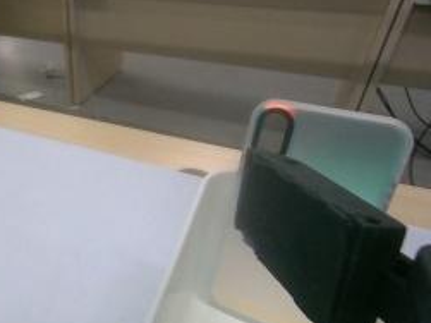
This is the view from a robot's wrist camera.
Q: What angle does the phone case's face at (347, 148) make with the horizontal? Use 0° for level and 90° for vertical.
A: 80°
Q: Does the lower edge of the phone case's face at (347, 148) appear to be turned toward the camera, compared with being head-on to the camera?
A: no
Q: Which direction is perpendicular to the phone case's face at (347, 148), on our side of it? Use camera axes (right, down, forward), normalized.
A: (-0.17, 0.36, -0.92)
